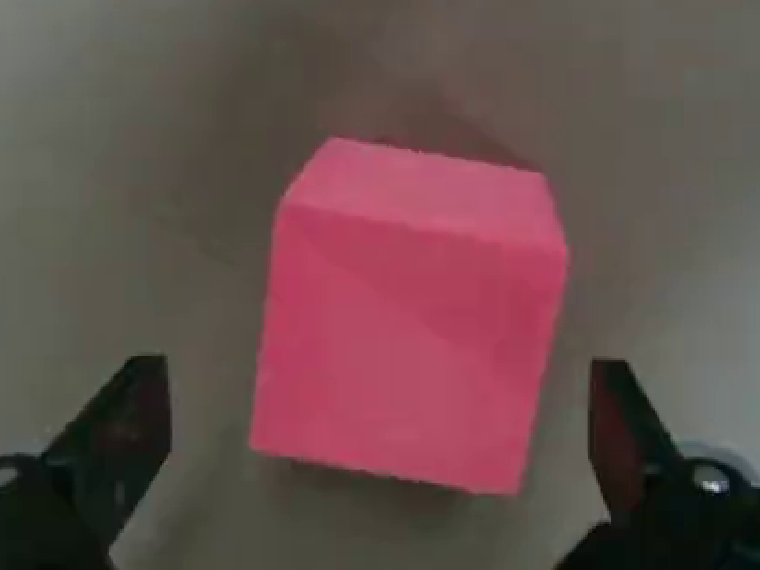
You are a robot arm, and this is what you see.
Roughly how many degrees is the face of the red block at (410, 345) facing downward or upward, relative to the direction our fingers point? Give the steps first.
Normal (right, down, forward): (-0.11, 0.37, -0.92)
Fingers: (0.07, -0.32, 0.94)
Result: down by 3°
